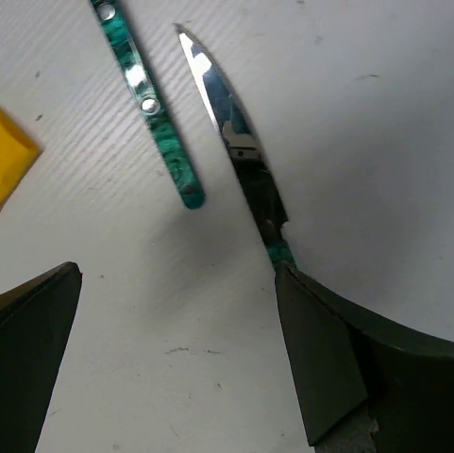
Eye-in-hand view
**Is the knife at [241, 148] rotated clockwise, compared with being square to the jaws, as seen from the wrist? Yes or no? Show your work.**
Ends: upper [185, 19]; lower [290, 266]
Axis, lower to upper (right, down, forward): x=-0.40, y=-0.88, z=-0.24
Fingers: x=-0.05, y=-0.77, z=0.64
Result: no

